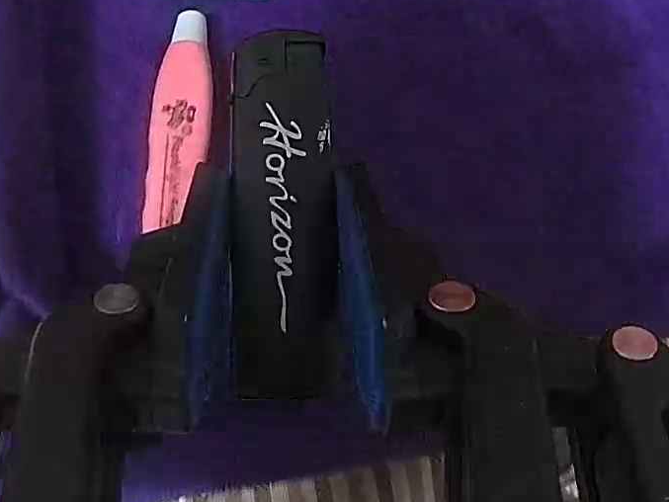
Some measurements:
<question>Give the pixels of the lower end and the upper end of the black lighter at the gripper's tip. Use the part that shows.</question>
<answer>(284, 397) and (283, 31)</answer>
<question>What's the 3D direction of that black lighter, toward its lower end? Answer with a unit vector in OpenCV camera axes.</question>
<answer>x=0.03, y=0.99, z=-0.16</answer>
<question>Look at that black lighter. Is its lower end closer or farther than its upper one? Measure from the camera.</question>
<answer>closer</answer>
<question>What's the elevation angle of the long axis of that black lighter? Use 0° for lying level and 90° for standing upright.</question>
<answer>0 deg</answer>
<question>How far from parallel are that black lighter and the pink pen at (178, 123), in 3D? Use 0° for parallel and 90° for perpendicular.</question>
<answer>4 deg</answer>
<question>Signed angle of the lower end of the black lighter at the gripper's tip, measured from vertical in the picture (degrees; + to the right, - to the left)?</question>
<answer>0</answer>
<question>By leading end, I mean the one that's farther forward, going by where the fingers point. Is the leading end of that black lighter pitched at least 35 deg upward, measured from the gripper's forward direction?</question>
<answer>yes</answer>
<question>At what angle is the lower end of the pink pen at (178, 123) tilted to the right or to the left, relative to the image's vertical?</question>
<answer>left by 8 deg</answer>
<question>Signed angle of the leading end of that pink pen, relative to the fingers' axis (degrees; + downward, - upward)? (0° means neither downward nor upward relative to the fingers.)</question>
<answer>-42</answer>
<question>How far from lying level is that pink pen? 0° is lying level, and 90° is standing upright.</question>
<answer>1 deg</answer>
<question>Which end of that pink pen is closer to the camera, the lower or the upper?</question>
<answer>lower</answer>
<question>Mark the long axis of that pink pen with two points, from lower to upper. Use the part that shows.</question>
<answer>(163, 236) and (196, 10)</answer>
